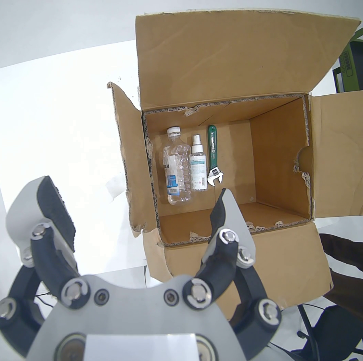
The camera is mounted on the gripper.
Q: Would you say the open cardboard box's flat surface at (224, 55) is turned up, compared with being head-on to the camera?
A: No
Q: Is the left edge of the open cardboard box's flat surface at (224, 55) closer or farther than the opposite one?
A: Closer
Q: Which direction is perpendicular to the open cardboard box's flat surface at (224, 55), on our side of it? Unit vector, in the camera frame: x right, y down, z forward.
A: x=0.20, y=0.94, z=-0.28
